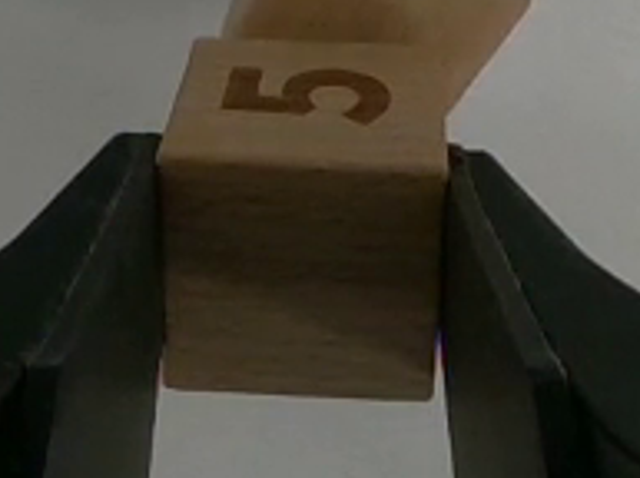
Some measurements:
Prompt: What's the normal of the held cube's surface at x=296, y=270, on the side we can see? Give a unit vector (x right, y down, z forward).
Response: x=-0.12, y=0.55, z=-0.82

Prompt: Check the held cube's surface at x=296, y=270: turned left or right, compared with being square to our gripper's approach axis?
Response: left

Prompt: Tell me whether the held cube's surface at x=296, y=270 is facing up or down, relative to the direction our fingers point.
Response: up

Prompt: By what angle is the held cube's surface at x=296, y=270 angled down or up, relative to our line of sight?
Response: 35° down

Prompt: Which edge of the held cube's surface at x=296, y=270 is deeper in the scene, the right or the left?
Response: left

